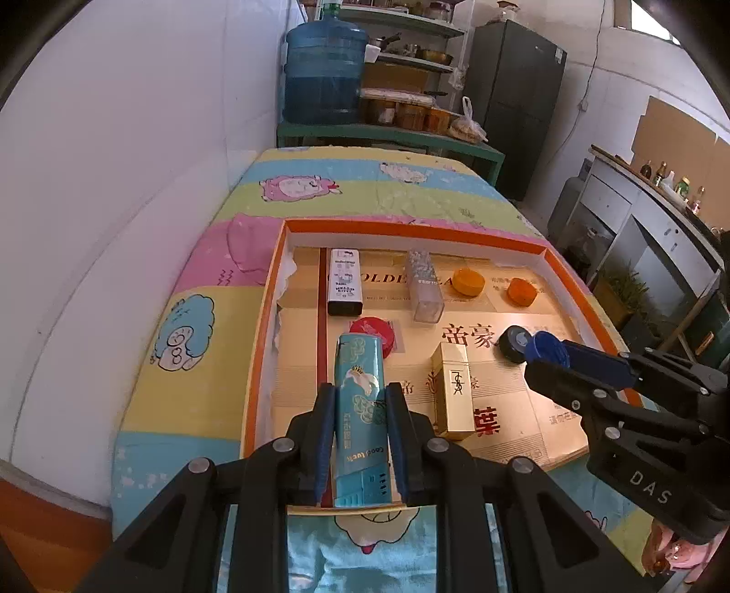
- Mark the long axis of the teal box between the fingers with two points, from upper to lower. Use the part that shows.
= (360, 333) and (363, 506)
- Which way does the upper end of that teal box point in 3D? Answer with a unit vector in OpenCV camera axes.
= (-0.02, -0.75, 0.66)
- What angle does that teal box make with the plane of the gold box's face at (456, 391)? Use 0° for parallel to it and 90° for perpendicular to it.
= 1 degree.
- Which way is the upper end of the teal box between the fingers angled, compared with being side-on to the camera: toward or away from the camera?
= Away.
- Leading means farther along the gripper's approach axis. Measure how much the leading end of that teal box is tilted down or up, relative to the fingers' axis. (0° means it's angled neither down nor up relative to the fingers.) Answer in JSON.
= {"direction": "up", "degrees": 38}
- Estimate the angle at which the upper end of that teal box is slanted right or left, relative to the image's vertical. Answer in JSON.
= {"direction": "left", "degrees": 1}
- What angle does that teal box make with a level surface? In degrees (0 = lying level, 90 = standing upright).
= 5 degrees.
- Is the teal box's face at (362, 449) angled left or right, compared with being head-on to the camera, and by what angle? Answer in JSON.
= {"direction": "right", "degrees": 8}
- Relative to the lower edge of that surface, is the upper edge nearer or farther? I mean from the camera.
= Farther.
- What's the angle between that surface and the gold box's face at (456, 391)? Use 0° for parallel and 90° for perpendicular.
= 2 degrees.
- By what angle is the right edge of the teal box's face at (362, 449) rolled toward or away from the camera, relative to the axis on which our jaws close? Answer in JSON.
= {"direction": "away", "degrees": 6}
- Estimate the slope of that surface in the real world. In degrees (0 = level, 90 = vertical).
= 7 degrees.
